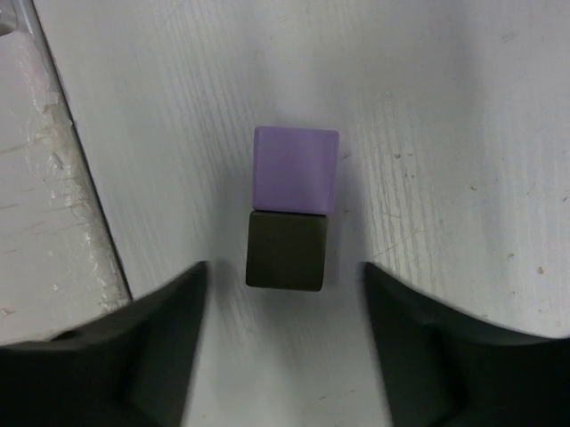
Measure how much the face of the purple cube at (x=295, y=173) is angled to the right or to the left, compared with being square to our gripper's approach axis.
1 deg to the right
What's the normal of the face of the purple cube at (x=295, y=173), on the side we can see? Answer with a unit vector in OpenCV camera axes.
(-0.01, 0.16, -0.99)
